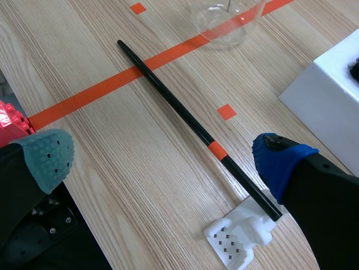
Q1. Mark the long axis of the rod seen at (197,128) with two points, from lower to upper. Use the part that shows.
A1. (278,219) and (118,40)

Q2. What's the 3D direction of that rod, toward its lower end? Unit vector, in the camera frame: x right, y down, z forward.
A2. (0.61, 0.72, -0.35)

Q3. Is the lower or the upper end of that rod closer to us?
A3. the lower end

